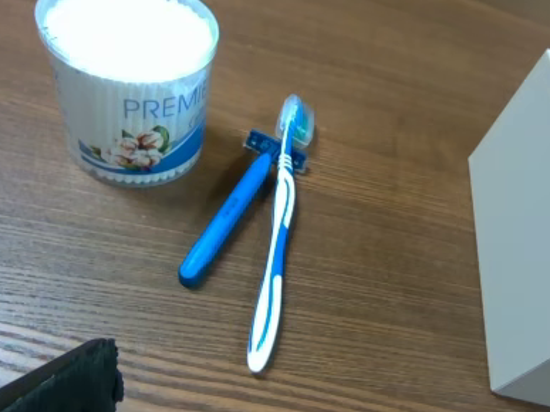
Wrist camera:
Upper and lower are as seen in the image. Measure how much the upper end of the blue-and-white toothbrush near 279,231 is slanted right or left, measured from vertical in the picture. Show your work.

Ends: upper 297,96; lower 259,373
Result: 8 deg right

